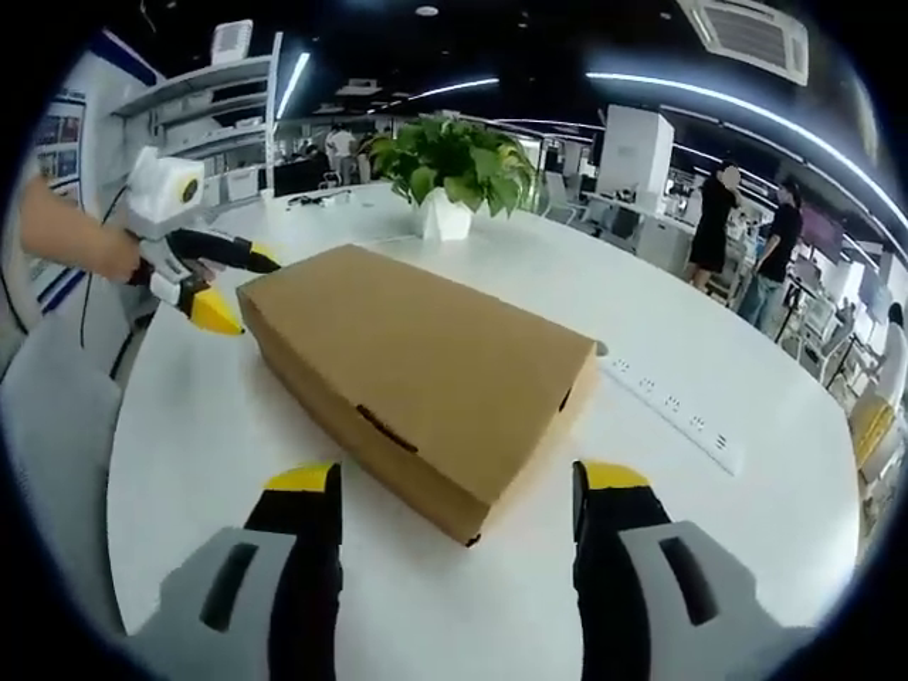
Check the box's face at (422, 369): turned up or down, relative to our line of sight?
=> up
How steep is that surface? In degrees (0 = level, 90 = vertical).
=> 0°
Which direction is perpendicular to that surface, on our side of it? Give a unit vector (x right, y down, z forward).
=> x=0.07, y=-0.80, z=-0.59
